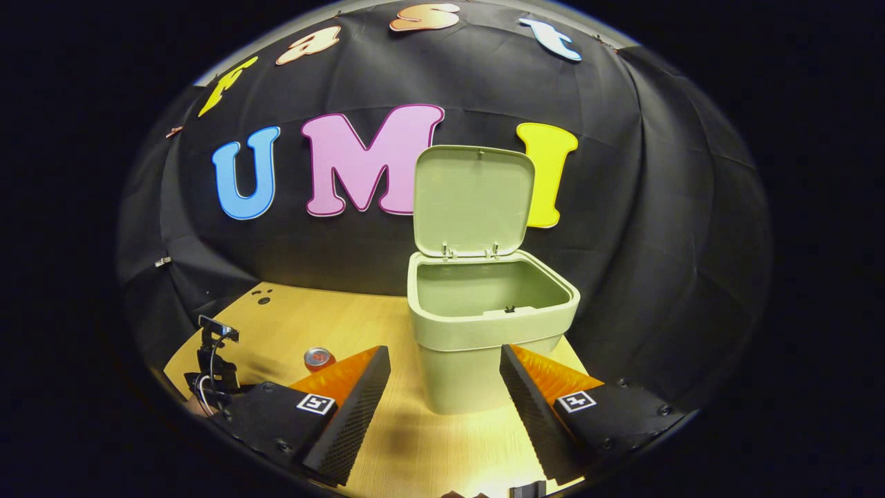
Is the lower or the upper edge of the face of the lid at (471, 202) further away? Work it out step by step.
Normal (right, down, forward): (0.11, 0.44, -0.89)
Result: the lower edge
